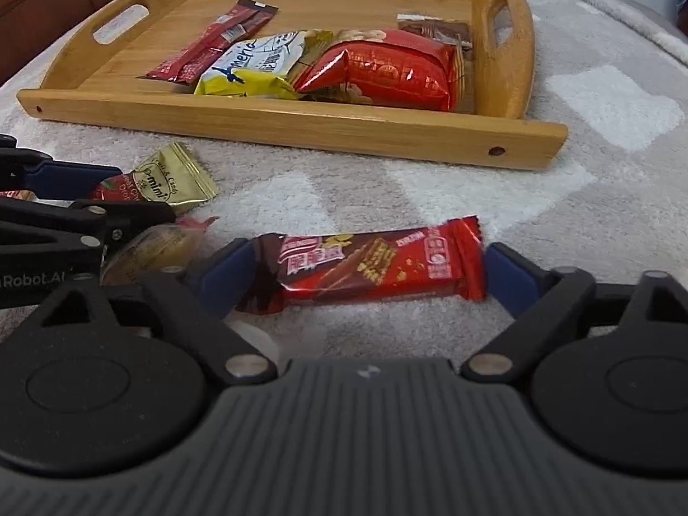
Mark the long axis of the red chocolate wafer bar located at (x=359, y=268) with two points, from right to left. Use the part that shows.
(x=483, y=256) and (x=235, y=273)
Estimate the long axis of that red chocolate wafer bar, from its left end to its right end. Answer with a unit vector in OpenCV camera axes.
[0.99, -0.06, -0.08]
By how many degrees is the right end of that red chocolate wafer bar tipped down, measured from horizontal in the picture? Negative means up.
-4
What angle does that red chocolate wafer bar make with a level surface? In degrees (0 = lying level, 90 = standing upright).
2°.
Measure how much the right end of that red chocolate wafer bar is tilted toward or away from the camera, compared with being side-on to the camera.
3° toward.
